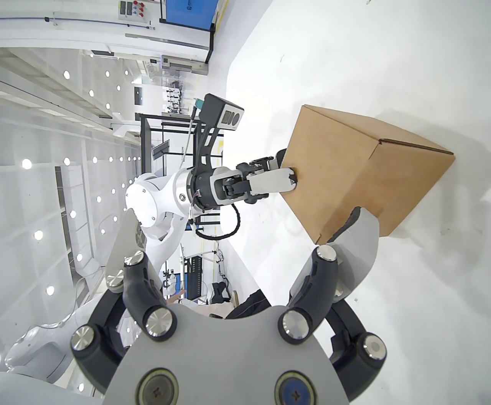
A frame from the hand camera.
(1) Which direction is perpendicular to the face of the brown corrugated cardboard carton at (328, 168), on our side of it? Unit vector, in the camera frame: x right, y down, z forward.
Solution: [-0.93, 0.09, -0.36]
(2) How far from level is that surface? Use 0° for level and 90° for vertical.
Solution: 4 deg
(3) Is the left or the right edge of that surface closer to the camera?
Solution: right
